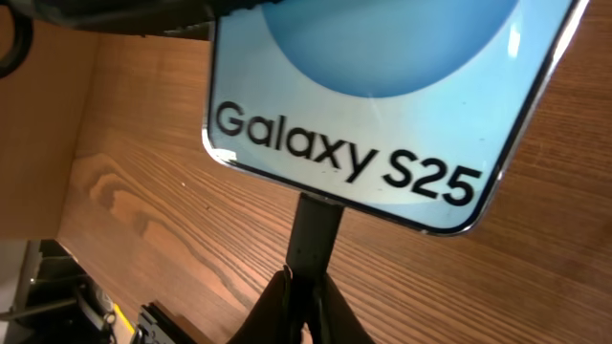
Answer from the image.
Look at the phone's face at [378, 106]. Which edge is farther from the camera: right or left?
The left edge.

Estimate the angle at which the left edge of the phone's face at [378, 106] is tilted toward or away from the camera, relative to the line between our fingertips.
Away from the camera by 25 degrees.

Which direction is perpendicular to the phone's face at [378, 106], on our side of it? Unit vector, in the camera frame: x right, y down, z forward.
[-0.42, 0.16, -0.89]

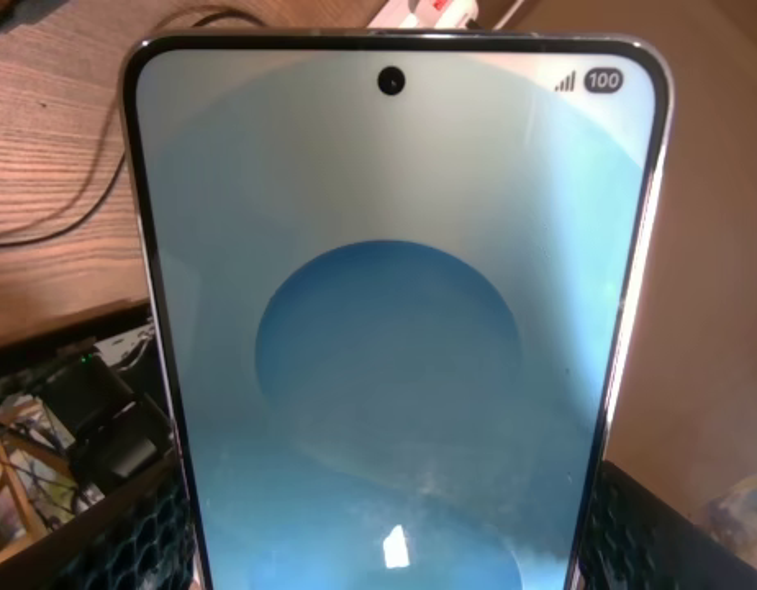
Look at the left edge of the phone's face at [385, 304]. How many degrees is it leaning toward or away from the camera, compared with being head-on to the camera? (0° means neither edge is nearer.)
Away from the camera by 2 degrees.

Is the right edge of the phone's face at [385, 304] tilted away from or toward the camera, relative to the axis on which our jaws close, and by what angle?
Toward the camera by 1 degree.

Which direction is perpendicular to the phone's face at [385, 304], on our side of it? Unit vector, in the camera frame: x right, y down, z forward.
[-0.05, 0.37, -0.93]

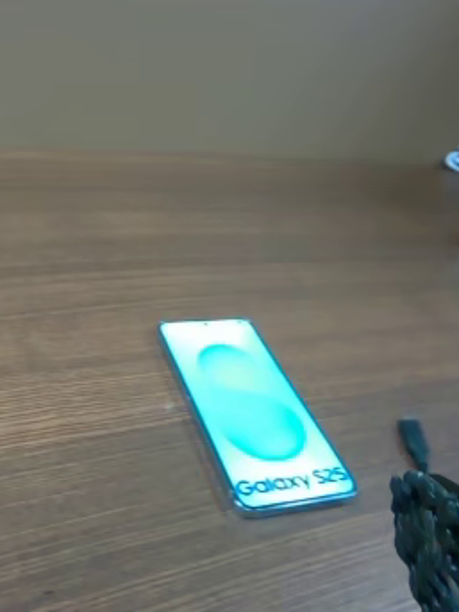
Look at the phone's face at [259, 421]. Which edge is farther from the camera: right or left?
The right edge.

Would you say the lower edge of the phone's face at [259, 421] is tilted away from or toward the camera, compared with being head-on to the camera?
Toward the camera.

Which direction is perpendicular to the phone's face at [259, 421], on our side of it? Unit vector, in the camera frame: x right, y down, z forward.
[0.24, -0.80, -0.54]

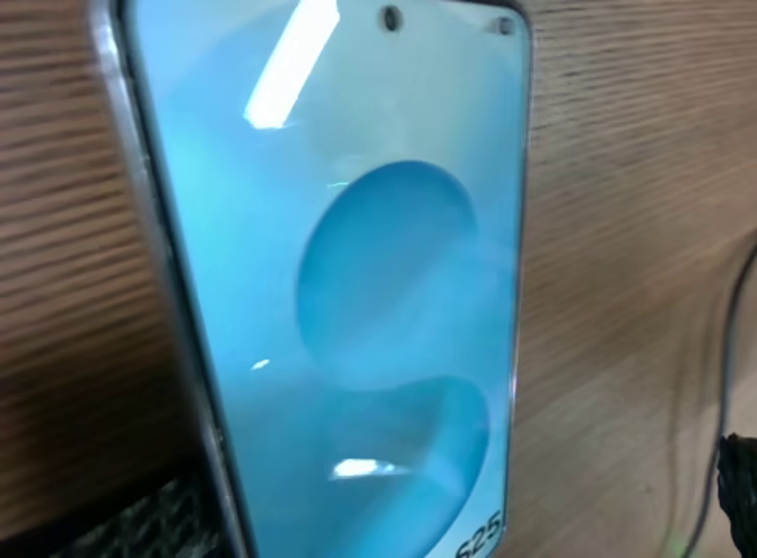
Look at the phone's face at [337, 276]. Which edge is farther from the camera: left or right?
The right edge.

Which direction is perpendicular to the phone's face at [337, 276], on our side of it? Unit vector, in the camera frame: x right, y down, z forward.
[0.50, 0.29, -0.81]

